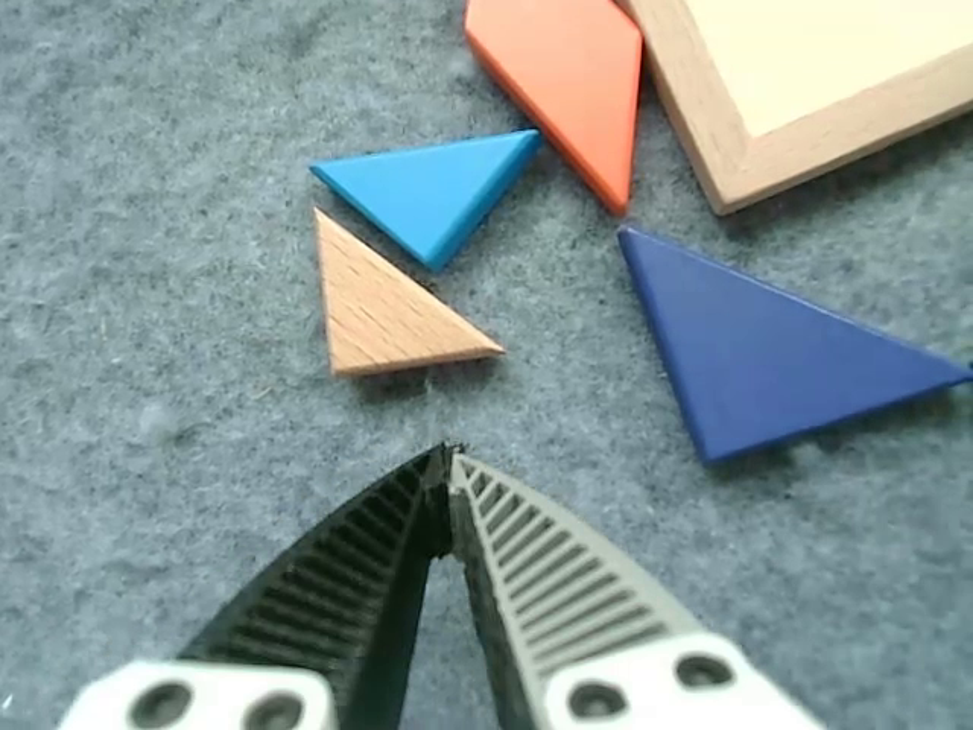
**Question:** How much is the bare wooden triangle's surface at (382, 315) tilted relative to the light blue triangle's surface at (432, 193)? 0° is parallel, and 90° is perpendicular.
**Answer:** 2°

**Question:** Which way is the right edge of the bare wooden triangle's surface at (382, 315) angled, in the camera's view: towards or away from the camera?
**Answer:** towards the camera

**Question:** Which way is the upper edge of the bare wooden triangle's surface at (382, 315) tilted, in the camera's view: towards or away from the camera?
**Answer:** away from the camera

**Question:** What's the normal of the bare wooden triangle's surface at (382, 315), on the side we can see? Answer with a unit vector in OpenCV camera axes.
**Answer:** x=-0.14, y=-0.08, z=-0.99

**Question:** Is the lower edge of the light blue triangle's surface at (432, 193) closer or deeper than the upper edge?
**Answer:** closer

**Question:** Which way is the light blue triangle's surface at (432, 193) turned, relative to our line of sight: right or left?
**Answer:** left

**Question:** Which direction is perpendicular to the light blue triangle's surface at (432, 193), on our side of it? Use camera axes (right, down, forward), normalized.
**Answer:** x=-0.17, y=-0.09, z=-0.98

